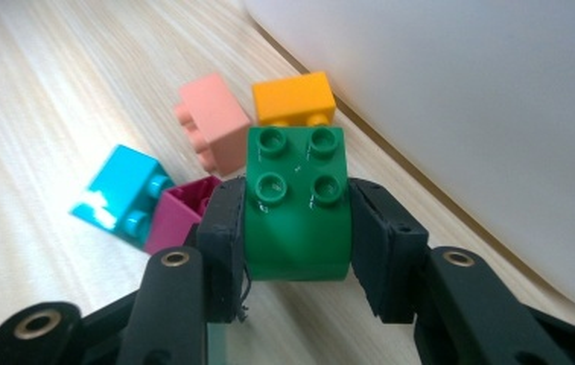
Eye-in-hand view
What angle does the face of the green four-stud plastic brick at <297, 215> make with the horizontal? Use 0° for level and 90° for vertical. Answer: 11°.
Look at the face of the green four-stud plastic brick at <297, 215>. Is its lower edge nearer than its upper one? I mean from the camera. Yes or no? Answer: Yes.
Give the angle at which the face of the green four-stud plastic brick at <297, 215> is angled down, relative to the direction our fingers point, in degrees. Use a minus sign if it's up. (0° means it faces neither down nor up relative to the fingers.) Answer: -32
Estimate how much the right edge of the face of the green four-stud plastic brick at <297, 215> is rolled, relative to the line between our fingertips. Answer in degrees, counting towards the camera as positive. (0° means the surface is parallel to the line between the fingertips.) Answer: 1
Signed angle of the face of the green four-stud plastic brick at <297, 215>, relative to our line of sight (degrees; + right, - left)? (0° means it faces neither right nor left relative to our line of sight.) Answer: 5
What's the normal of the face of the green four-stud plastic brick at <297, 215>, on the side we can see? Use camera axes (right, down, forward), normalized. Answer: x=0.06, y=-0.24, z=-0.97
